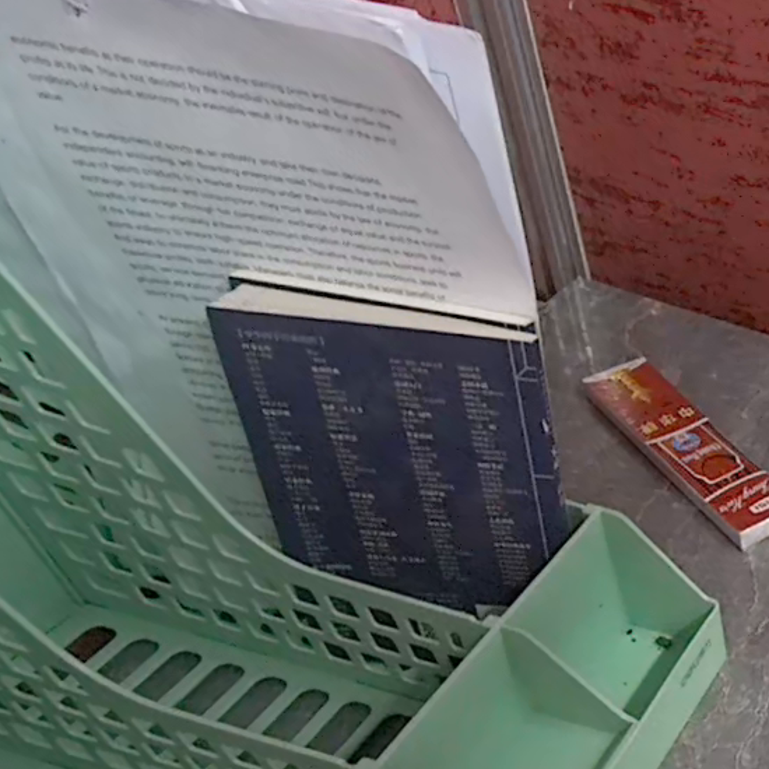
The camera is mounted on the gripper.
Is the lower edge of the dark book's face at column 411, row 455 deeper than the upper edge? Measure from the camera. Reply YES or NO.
YES

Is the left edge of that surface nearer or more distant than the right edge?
more distant

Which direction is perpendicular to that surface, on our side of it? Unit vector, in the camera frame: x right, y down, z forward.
x=-0.42, y=0.43, z=-0.80

